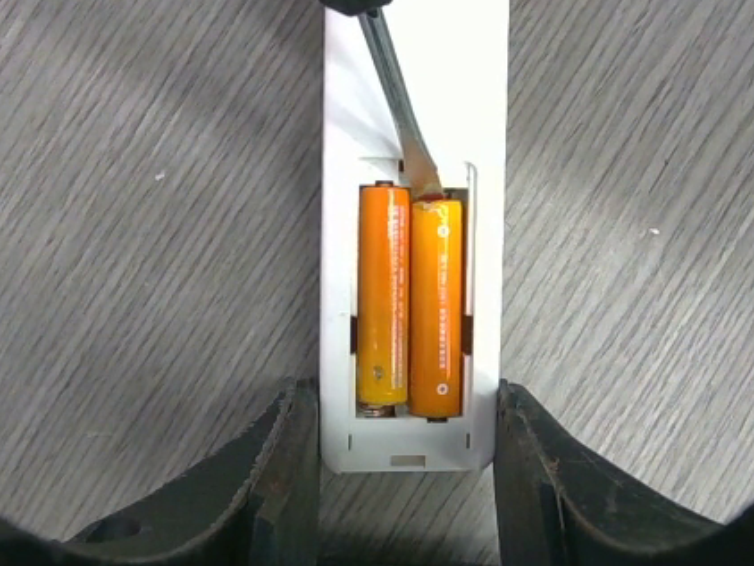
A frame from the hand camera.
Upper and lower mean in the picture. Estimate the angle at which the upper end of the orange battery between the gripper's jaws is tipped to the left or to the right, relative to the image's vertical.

right by 2 degrees

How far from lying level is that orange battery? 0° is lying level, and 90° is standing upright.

0 degrees

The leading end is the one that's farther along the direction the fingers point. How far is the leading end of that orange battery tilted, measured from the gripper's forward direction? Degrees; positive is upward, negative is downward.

41

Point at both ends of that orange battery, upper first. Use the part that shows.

[439, 200] and [433, 417]

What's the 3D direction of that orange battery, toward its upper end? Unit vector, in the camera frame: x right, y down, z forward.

(0.03, -1.00, 0.02)

